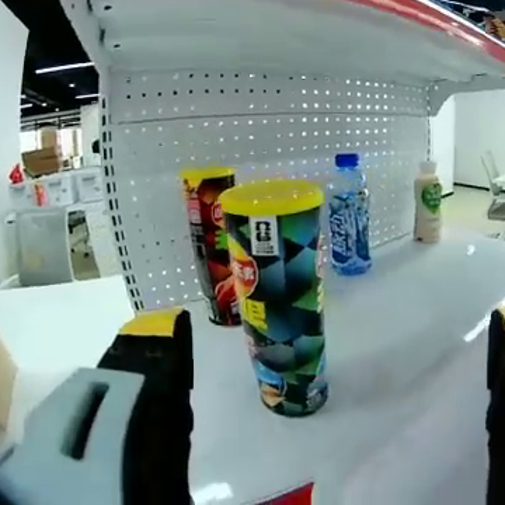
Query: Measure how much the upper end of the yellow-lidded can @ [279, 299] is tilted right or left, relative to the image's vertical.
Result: 6° left.
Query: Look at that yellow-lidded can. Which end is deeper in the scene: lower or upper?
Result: The lower end.
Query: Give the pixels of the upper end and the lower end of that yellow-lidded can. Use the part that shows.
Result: [270, 180] and [295, 415]
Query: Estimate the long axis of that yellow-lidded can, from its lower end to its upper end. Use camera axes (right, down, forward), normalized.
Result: (-0.08, -0.91, -0.40)
